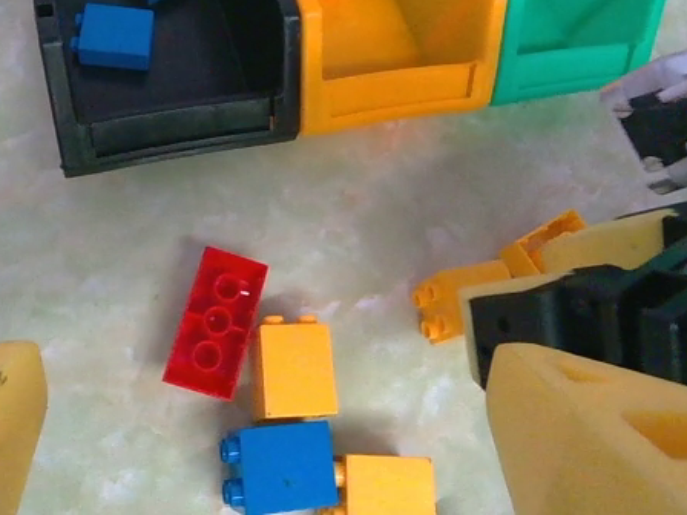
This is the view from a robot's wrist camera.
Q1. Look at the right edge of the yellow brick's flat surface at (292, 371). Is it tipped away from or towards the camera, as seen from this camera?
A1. away

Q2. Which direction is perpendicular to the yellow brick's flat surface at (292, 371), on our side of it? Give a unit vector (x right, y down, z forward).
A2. x=0.31, y=-0.30, z=-0.90

